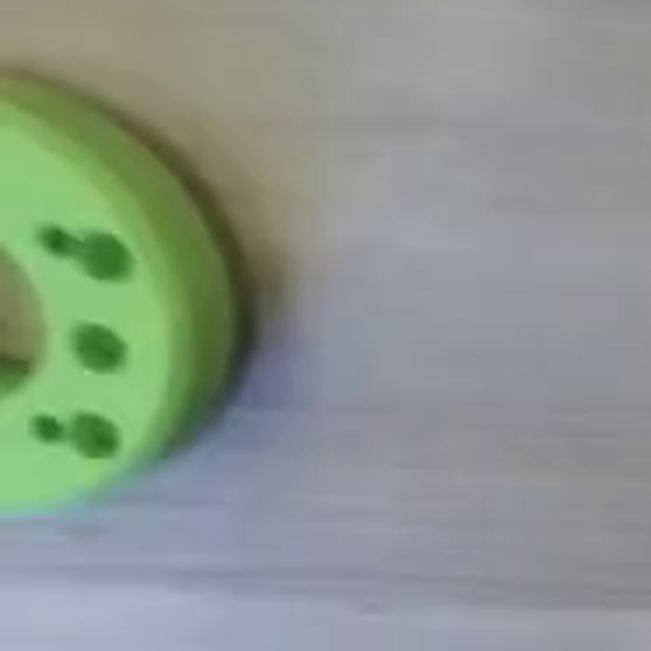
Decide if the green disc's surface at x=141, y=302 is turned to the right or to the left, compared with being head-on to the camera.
Left
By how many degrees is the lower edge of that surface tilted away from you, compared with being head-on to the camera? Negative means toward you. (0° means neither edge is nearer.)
17
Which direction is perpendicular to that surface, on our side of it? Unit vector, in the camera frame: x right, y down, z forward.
(-0.50, 0.25, -0.83)
